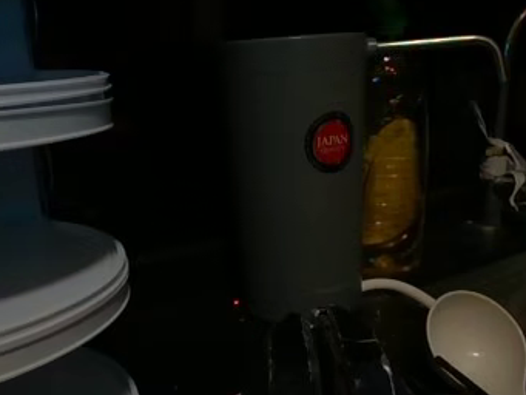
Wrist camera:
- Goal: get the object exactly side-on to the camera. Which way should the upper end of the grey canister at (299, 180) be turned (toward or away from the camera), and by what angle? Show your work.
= Ends: upper (295, 37); lower (303, 317)
Axis, lower to upper (right, down, forward): (-0.05, -0.96, -0.27)
Result: Turn it away from the camera by 15°.
